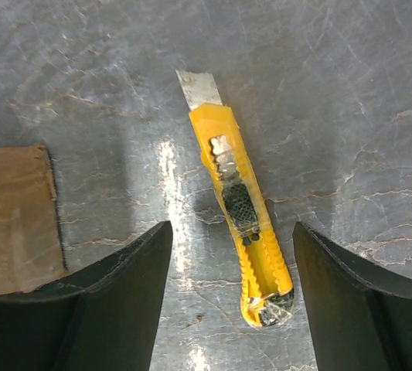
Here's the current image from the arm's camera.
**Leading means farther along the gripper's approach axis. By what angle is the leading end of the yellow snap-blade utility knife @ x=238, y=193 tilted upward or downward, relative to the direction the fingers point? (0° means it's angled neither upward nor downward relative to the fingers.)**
49° upward

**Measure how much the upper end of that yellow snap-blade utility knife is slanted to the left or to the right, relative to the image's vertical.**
19° to the left

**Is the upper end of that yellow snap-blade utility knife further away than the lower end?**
No

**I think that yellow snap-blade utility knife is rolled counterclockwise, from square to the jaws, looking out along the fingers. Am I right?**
Yes

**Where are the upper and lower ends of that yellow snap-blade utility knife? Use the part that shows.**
x=194, y=65 and x=281, y=322

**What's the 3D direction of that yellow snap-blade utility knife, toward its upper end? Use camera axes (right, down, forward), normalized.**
[-0.33, -0.94, -0.11]

